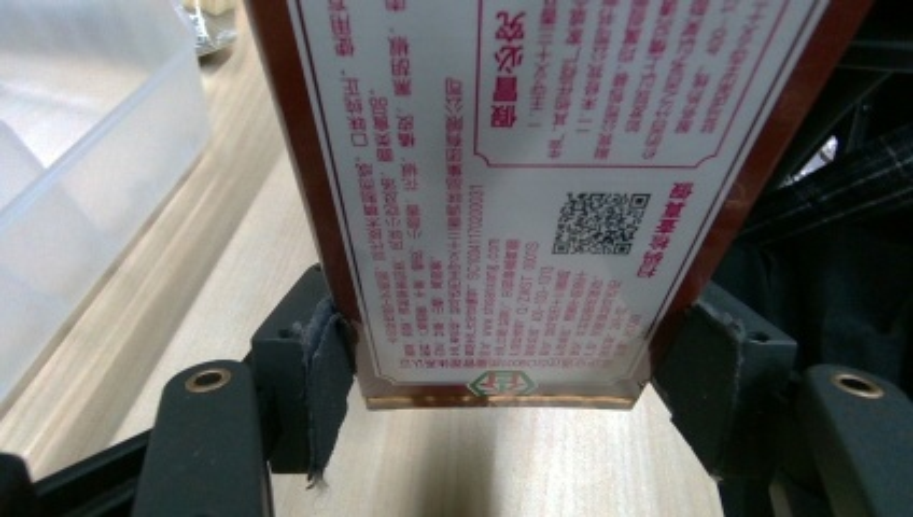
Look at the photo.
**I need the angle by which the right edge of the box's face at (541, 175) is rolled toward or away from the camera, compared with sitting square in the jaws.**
toward the camera by 1 degree

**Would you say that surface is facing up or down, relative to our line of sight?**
down

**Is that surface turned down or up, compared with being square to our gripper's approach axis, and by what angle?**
down by 25 degrees

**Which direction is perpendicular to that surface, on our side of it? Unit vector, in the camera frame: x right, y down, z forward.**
[-0.02, 0.68, -0.74]

